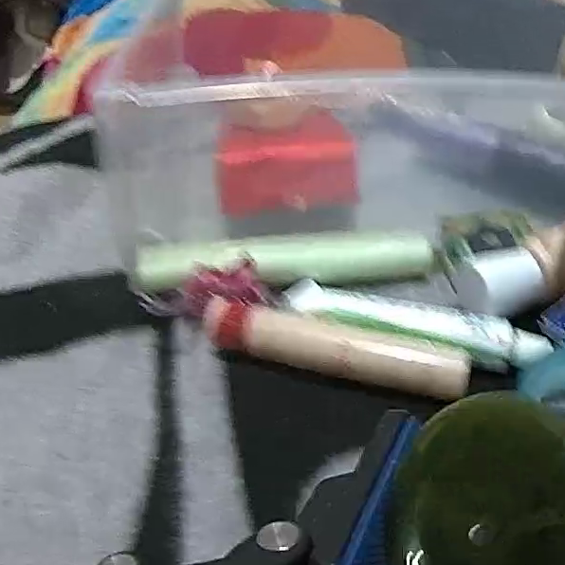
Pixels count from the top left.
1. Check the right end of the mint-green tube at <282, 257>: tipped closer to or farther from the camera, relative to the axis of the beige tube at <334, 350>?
farther
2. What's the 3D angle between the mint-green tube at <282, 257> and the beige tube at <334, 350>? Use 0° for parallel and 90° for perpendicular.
25 deg
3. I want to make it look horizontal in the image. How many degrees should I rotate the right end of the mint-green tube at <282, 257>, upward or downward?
0 deg
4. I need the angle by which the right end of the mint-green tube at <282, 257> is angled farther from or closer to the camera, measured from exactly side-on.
farther by 3 deg
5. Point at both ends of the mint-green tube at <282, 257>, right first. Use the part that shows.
<433, 258> and <134, 257>
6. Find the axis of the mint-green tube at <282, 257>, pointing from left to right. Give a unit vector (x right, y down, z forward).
x=1.00, y=0.00, z=0.05
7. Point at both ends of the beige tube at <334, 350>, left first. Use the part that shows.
<203, 315> and <468, 379>
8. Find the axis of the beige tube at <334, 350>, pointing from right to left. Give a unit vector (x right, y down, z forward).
x=-0.92, y=-0.21, z=0.32
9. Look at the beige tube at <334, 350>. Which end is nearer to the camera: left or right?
right
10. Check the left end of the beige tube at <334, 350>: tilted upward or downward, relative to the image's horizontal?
up
